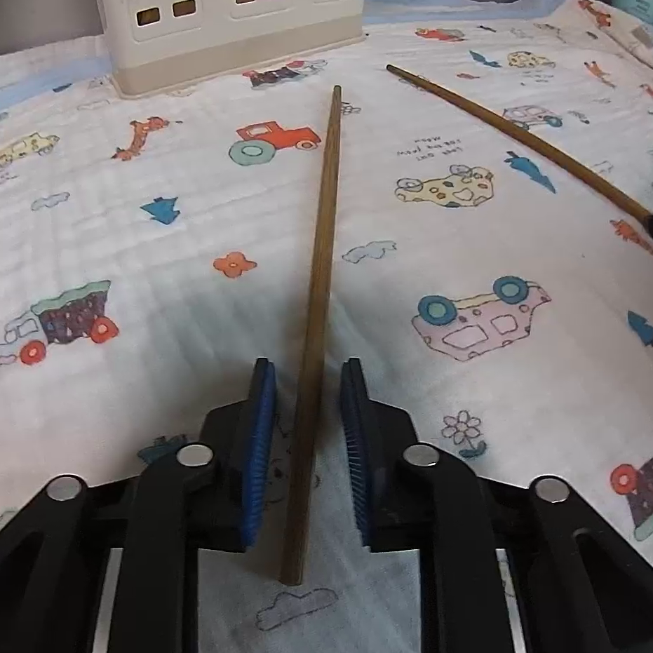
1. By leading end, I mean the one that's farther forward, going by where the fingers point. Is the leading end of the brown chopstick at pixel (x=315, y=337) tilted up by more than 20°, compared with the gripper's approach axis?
yes
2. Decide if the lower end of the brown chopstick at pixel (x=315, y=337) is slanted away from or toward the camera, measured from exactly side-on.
toward the camera
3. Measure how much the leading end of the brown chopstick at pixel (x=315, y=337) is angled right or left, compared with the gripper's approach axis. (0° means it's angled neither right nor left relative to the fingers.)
6° right
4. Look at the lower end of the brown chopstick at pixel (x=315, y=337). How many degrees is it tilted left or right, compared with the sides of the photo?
5° left
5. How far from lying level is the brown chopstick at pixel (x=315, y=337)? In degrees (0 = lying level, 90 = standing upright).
1°
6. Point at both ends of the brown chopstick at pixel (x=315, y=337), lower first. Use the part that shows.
(x=290, y=585) and (x=337, y=85)
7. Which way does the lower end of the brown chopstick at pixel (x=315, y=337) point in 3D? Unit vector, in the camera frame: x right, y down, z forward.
(-0.07, 0.86, -0.51)
